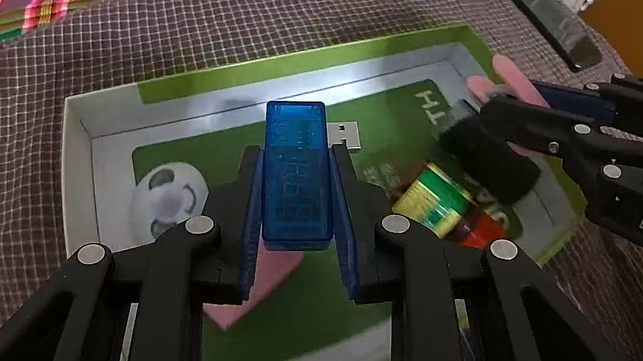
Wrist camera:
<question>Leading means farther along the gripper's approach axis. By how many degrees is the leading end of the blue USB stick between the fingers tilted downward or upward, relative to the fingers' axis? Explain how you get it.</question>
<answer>Ends: upper (x=297, y=101); lower (x=297, y=250)
Axis, lower to upper (right, down, forward): x=-0.03, y=-0.96, z=0.29
Fingers: x=-0.08, y=-0.56, z=0.82
Result: 39° up</answer>
